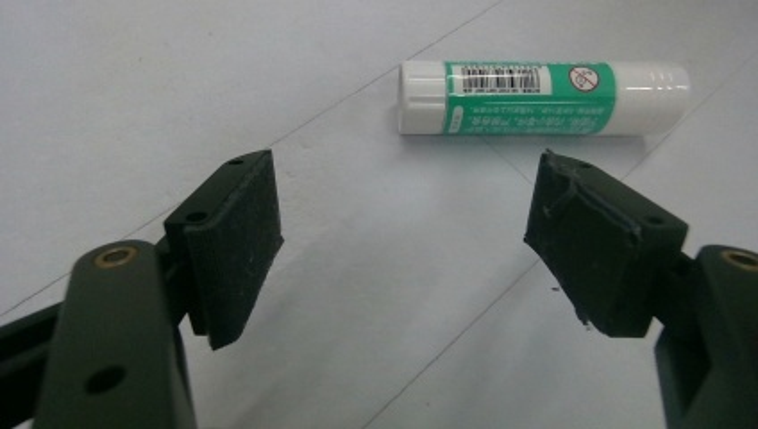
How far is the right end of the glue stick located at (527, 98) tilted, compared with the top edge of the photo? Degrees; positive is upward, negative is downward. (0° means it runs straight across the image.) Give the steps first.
Ends: right (686, 103); left (399, 95)
Result: -2
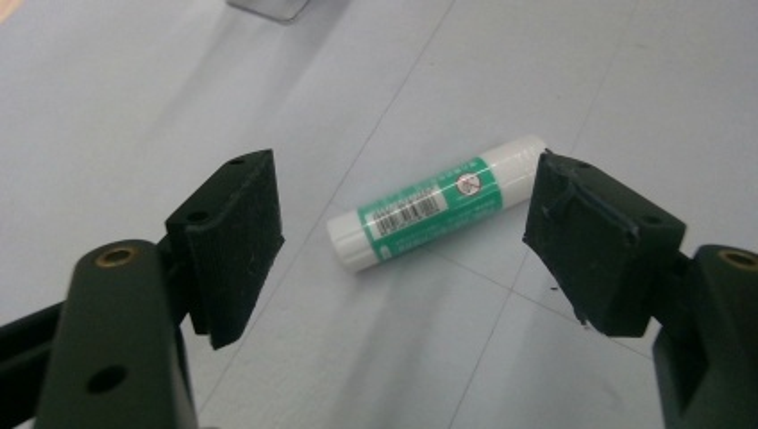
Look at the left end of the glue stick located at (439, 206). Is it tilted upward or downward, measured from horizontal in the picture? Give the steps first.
Ends: left (335, 251); right (550, 157)
Result: downward
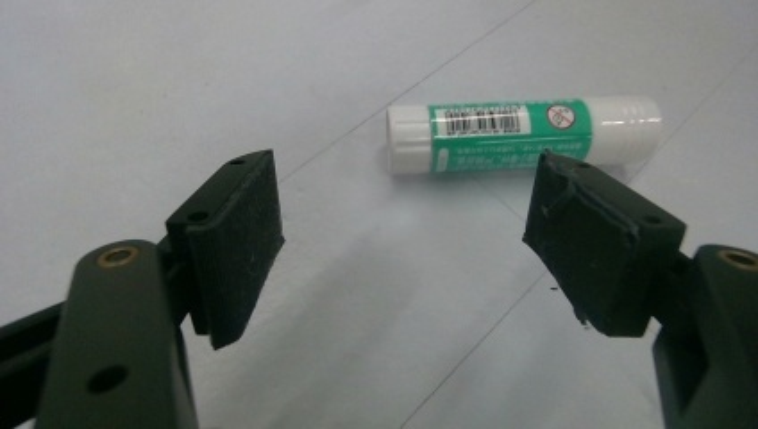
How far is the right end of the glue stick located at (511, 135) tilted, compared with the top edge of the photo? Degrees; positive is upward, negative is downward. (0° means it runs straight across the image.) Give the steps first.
Ends: right (661, 121); left (389, 146)
Result: 5
